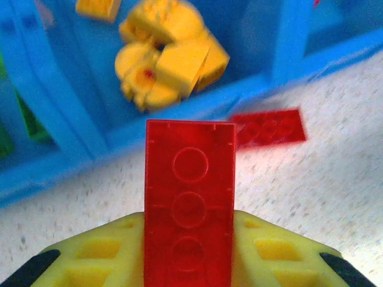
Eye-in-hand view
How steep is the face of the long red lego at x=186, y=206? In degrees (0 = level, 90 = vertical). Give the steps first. Normal (right, down, forward): x=0.06, y=0.00, z=-1.00
Up: x=0.10, y=-0.18, z=-0.98
Result: 11°
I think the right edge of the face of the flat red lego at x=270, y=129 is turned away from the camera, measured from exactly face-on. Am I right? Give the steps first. Normal (right, down, forward): x=0.08, y=-0.17, z=-0.98
Result: yes
